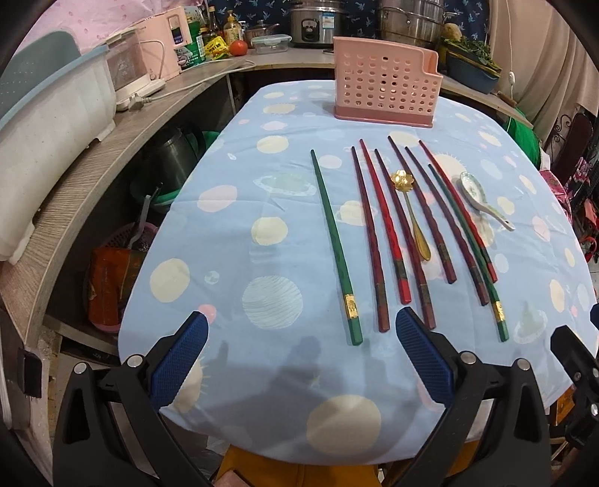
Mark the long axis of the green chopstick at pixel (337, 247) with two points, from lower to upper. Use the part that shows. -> (358, 345) and (311, 150)
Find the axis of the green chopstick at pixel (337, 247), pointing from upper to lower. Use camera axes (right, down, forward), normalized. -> x=0.11, y=0.81, z=-0.57
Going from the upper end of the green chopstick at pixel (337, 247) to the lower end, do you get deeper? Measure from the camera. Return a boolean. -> False
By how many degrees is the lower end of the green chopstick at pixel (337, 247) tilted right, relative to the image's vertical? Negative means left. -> 13
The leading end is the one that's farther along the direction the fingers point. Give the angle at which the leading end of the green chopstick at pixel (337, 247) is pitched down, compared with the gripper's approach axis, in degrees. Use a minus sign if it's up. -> -39
